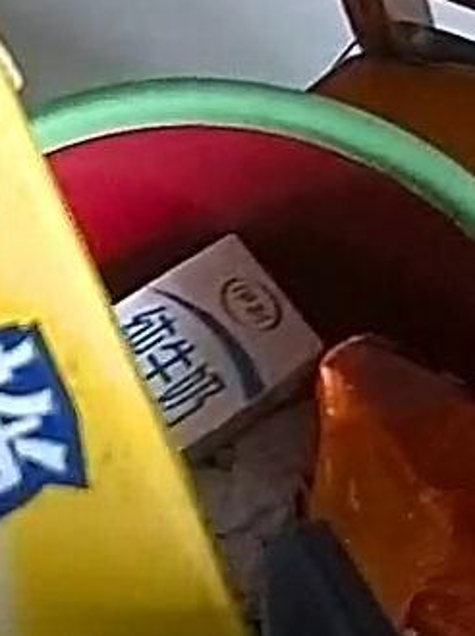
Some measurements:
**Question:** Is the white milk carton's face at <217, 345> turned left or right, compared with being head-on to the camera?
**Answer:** Right.

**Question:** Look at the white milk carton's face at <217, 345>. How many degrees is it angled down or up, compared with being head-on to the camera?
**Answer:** Up by 22 deg.

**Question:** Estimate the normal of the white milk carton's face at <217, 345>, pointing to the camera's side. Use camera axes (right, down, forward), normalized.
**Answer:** (0.15, -0.38, -0.91)

